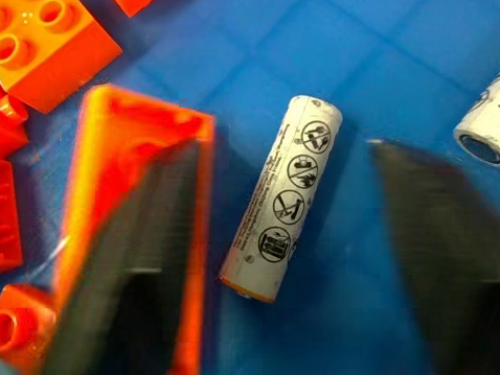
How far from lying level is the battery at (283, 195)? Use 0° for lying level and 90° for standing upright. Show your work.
Ends: upper (320, 99); lower (244, 296)
Axis, lower to upper (right, down, forward): [0.38, -0.92, 0.05]
Up: [-0.11, -0.18, -0.98]
Result: 5°
